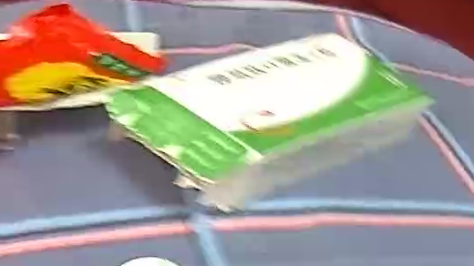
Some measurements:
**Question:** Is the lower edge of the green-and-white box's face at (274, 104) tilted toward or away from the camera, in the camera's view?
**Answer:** toward

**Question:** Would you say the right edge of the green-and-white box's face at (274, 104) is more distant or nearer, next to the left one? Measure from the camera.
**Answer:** more distant

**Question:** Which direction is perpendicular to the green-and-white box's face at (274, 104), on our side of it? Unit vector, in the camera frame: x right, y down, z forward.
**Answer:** (0.19, -0.80, -0.57)

